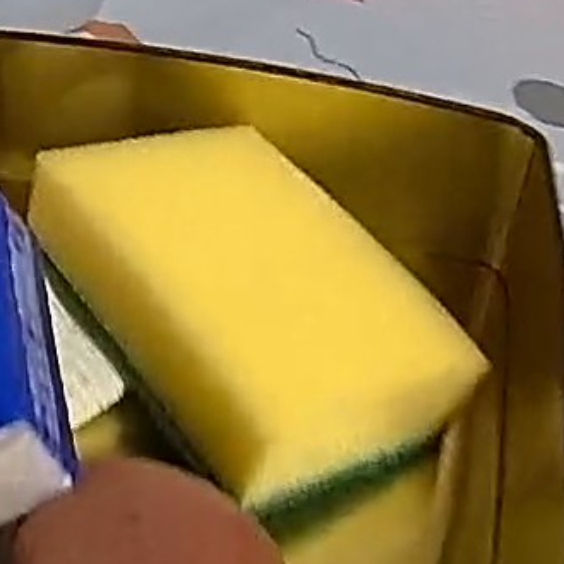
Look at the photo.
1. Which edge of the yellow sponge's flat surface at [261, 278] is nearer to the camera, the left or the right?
left
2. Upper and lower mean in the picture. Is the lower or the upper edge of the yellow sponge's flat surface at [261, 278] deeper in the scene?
upper
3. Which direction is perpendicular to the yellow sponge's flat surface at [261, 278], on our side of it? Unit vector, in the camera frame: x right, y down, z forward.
x=0.23, y=-0.74, z=-0.63
